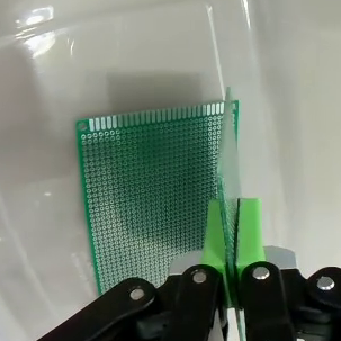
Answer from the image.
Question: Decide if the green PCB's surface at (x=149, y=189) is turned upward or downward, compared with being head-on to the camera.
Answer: down

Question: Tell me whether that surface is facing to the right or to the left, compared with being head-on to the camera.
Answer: right

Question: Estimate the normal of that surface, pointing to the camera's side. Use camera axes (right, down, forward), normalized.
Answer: x=0.39, y=0.38, z=-0.84

